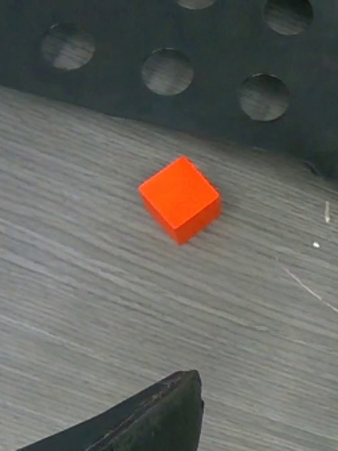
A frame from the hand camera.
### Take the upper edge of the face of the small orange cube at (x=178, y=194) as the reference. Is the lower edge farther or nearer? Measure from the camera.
Nearer.

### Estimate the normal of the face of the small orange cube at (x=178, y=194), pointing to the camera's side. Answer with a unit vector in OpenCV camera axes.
x=-0.14, y=-0.23, z=-0.96

